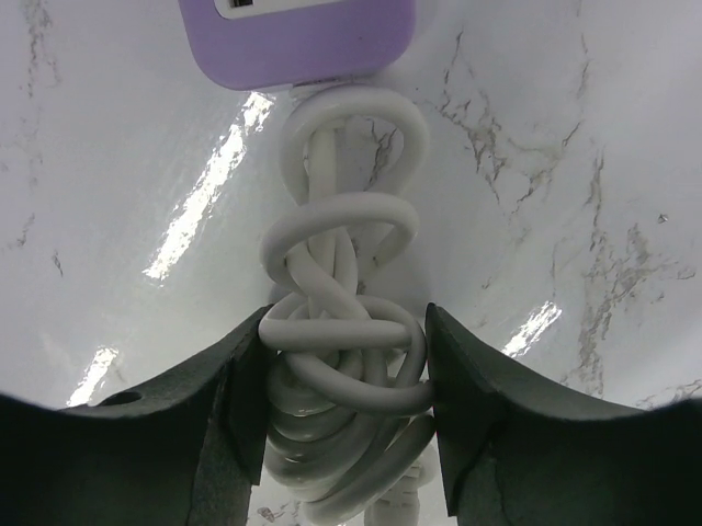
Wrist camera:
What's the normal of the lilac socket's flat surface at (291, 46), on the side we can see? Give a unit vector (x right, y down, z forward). x=0.03, y=0.46, z=-0.89
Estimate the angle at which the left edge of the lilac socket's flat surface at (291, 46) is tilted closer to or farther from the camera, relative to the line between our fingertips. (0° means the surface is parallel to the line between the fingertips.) closer by 3 degrees
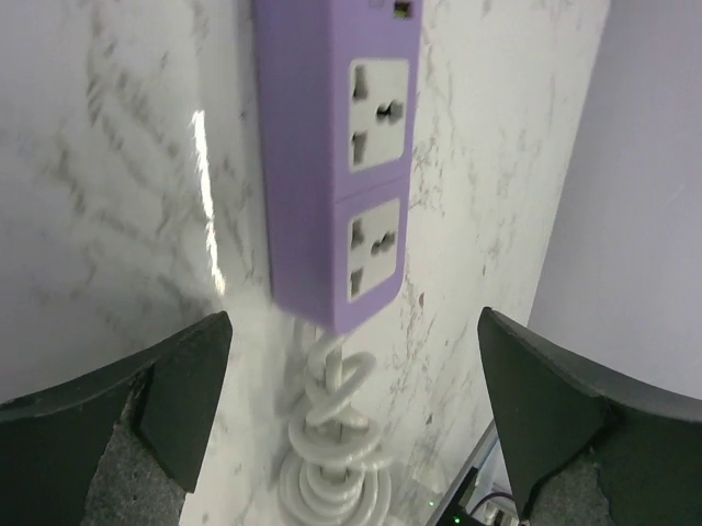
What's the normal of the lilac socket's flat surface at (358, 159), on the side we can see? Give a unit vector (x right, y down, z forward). x=0.76, y=0.28, z=-0.58
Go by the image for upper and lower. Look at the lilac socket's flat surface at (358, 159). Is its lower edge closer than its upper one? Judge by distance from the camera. no
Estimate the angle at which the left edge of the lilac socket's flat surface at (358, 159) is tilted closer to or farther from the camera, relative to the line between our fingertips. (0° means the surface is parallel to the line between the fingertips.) closer by 51 degrees
